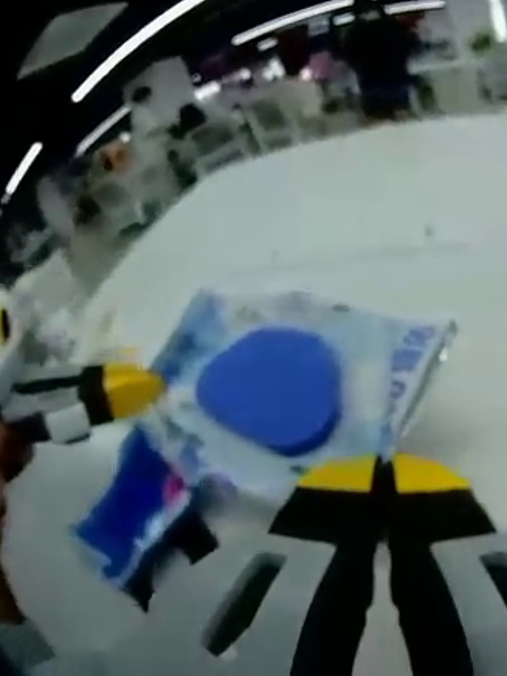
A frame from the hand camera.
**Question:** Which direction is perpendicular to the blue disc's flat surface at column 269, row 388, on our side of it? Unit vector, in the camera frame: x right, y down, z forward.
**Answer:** [-0.56, -0.62, -0.55]

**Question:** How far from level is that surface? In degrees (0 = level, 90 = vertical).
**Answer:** 7°

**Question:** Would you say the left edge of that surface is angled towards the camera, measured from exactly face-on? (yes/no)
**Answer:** No

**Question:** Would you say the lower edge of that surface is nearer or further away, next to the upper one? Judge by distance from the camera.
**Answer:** Nearer

